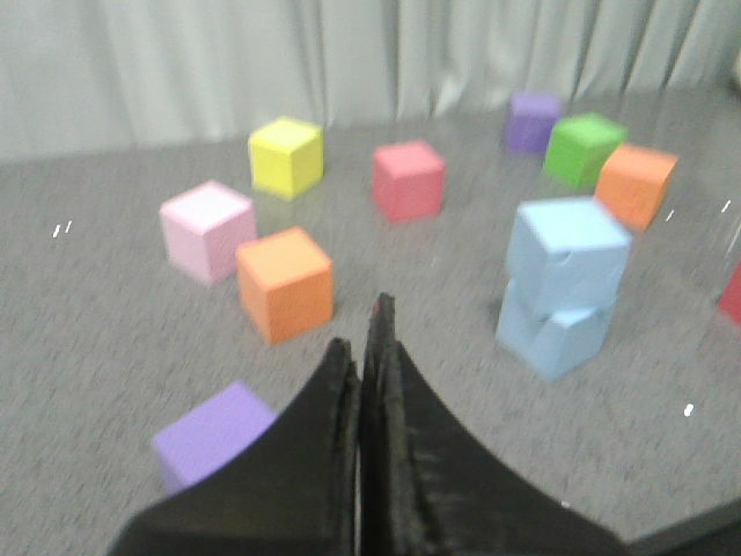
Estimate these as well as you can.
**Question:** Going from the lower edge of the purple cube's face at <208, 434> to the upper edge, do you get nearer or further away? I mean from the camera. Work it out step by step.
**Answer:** Normal (right, down, forward): x=0.03, y=-0.78, z=-0.62
Result: further away

